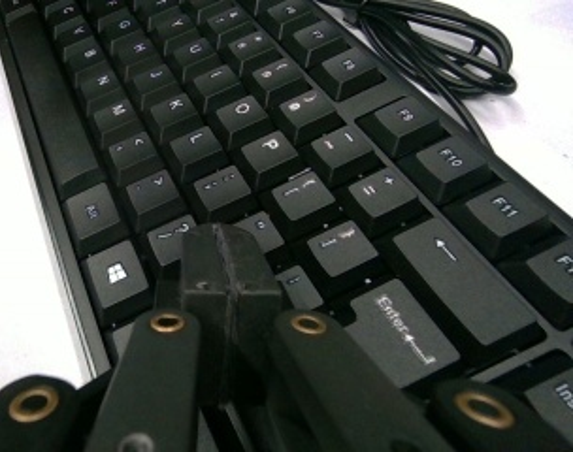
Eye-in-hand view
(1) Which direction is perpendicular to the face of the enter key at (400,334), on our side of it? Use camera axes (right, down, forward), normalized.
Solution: [0.05, -0.48, -0.87]
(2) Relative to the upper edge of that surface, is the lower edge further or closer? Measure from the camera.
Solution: Closer.
